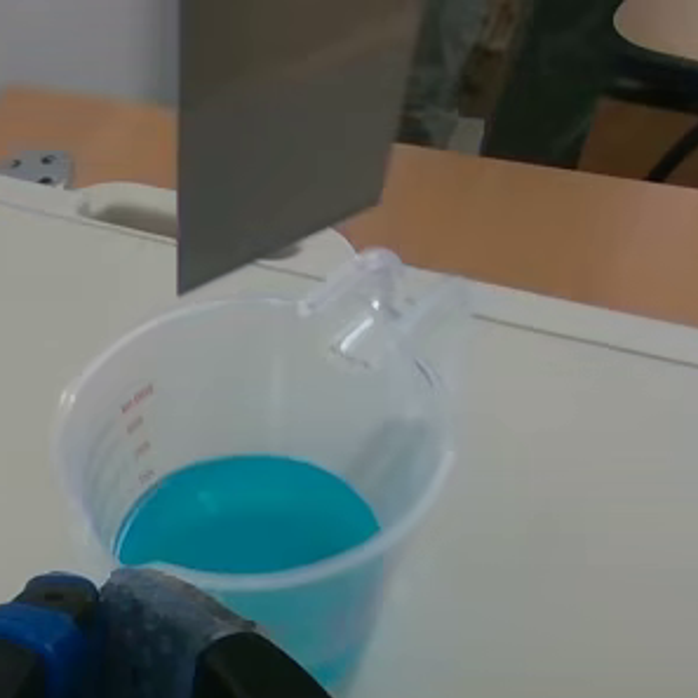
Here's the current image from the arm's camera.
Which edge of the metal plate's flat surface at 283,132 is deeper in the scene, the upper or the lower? Lower
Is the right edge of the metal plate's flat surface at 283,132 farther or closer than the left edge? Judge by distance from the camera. Farther
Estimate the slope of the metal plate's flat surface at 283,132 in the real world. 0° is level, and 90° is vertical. 87 degrees
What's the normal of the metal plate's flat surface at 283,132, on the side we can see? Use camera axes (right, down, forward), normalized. [0.59, 0.54, -0.60]
